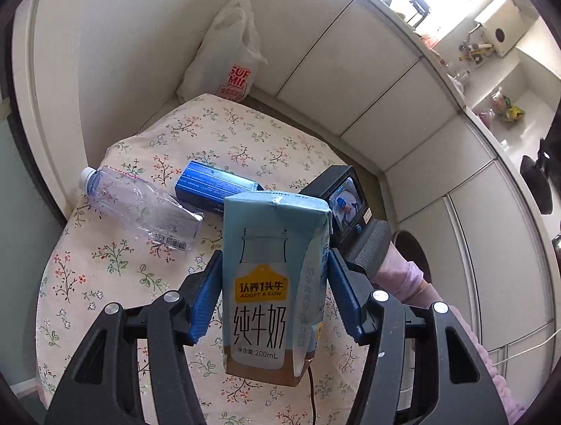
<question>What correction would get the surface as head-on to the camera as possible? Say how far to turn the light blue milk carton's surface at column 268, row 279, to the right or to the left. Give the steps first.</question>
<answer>Normal (right, down, forward): x=-0.10, y=-0.12, z=-0.99
Result: Turn it right by 9°</answer>
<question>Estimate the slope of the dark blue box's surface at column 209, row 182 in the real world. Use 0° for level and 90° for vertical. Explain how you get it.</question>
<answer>Normal (right, down, forward): x=0.42, y=-0.47, z=-0.77
Up: x=0.53, y=-0.45, z=-0.72
Result: 7°</answer>
